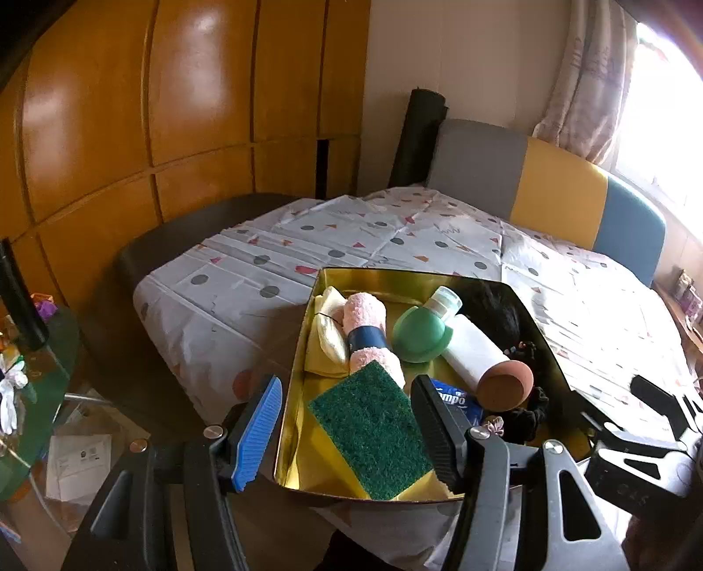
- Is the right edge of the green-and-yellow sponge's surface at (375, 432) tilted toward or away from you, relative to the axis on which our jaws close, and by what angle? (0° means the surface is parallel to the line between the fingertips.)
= Toward by 5 degrees.
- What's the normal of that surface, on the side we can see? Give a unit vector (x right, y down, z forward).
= (-0.06, -0.61, -0.79)
